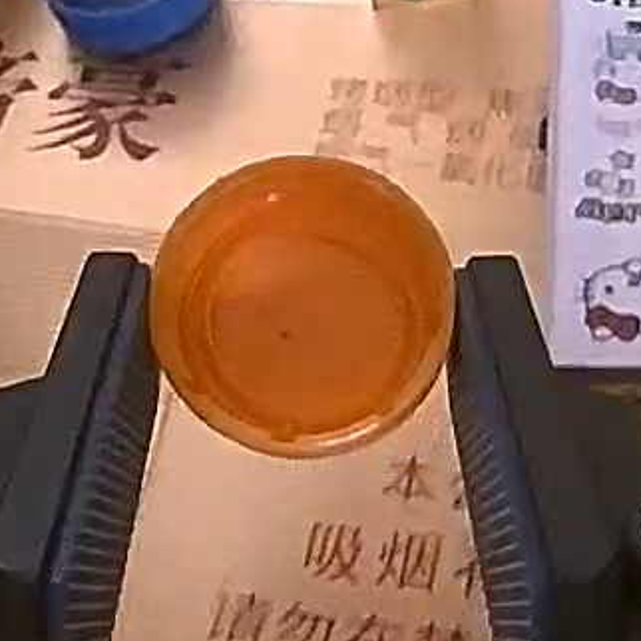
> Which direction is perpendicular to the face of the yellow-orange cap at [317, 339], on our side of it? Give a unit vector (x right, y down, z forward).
x=-0.09, y=-0.19, z=-0.98
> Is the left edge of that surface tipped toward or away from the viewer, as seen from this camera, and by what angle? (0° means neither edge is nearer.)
6° away
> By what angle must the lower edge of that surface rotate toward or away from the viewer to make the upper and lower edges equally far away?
turn it 10° away from the viewer
